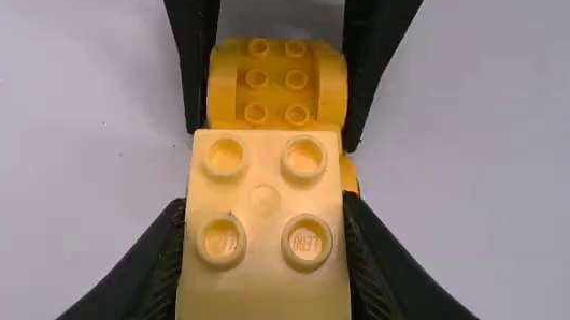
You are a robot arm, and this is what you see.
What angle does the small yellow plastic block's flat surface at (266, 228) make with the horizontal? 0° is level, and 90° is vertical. 6 degrees.
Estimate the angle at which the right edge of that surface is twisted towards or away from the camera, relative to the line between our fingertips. Towards the camera by 1 degree.
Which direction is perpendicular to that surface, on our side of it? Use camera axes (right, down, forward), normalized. (0.03, -0.27, -0.96)
